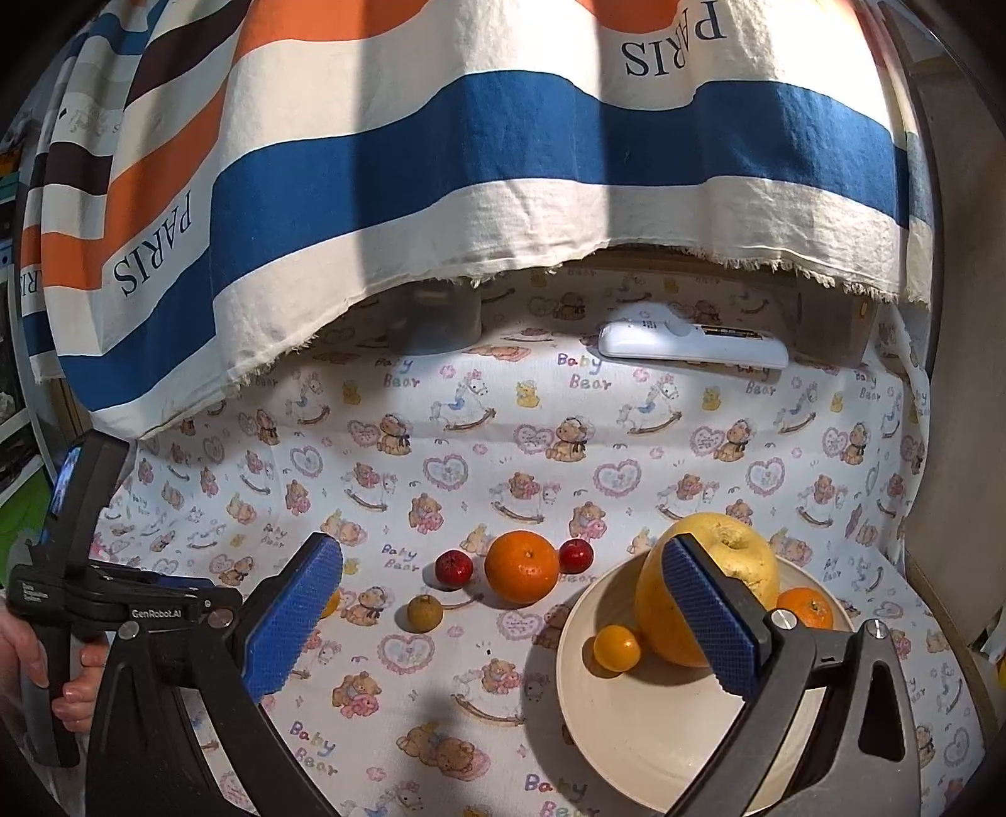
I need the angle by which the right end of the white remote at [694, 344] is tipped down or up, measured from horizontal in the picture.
Down by 6°.
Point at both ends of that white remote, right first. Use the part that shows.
[789, 355] and [598, 336]
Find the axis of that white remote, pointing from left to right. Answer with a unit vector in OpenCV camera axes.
x=0.96, y=0.07, z=-0.28
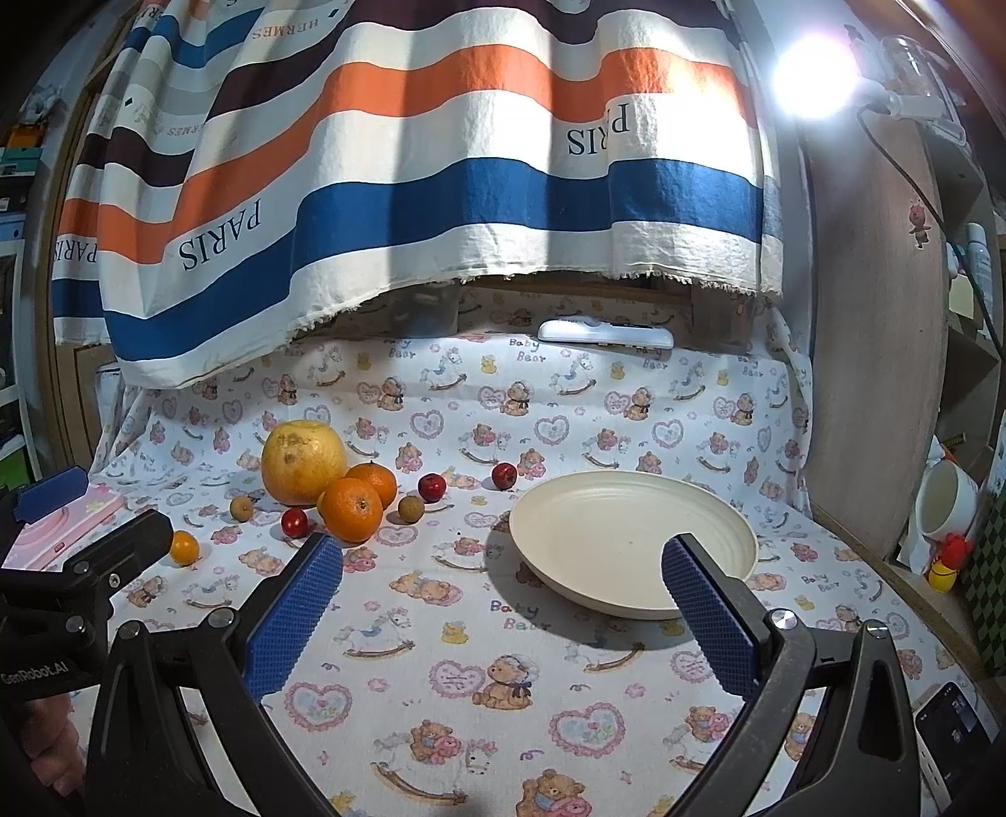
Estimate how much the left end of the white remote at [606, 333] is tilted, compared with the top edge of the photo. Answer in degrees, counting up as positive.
5
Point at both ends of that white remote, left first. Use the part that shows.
[538, 328] and [674, 340]
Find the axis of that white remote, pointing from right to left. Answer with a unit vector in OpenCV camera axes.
x=-0.98, y=-0.08, z=0.17
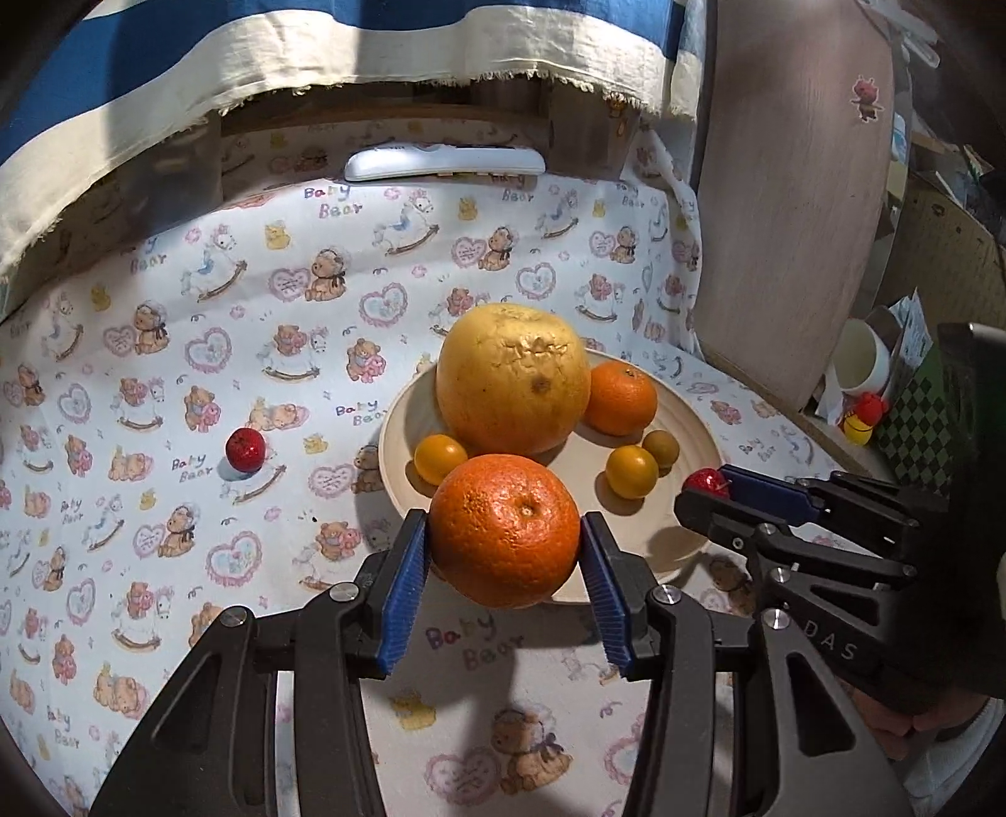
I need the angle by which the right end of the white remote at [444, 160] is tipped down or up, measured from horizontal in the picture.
Up by 1°.
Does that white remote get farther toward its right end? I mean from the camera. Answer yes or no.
Yes.
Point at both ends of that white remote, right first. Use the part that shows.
[545, 165] and [343, 167]
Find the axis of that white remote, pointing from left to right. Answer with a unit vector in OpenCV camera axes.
x=0.93, y=-0.17, z=0.32
